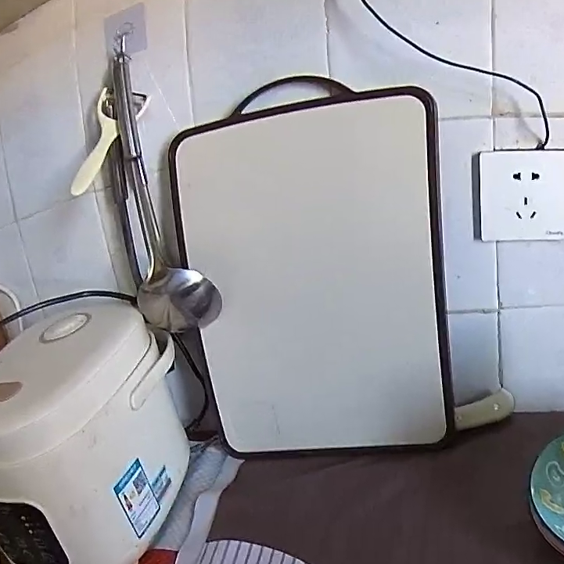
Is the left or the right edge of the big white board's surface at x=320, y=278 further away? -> left
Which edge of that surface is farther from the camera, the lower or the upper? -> lower
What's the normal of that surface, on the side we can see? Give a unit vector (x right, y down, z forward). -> x=-0.34, y=0.23, z=-0.91
